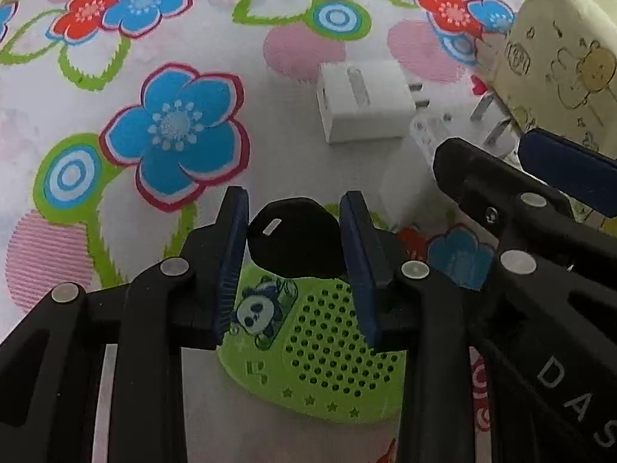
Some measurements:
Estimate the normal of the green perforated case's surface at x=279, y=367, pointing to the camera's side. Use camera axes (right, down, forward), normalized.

[0.07, -0.30, -0.95]

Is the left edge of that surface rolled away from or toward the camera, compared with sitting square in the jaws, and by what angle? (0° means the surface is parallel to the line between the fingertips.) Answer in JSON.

{"direction": "none", "degrees": 0}

